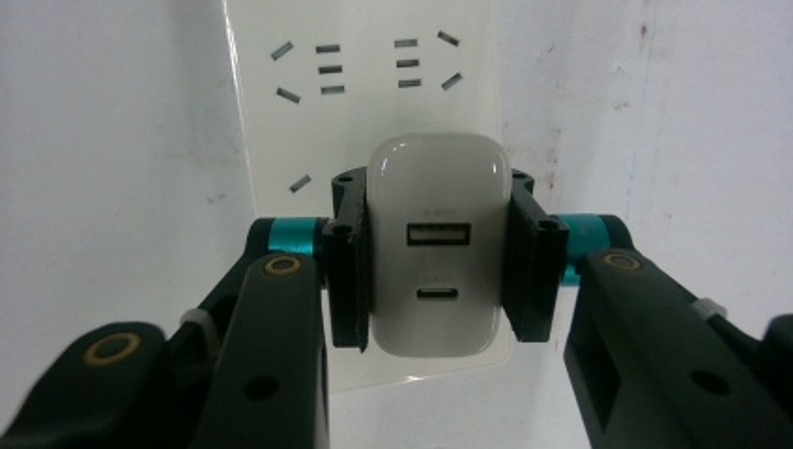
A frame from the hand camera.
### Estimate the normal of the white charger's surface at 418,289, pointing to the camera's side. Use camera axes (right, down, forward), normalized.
x=-0.09, y=0.21, z=-0.97

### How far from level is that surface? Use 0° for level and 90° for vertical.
14°

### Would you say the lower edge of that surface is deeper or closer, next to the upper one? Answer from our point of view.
deeper

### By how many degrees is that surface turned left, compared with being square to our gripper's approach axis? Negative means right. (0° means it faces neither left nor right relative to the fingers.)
6

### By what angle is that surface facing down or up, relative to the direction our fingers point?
6° up

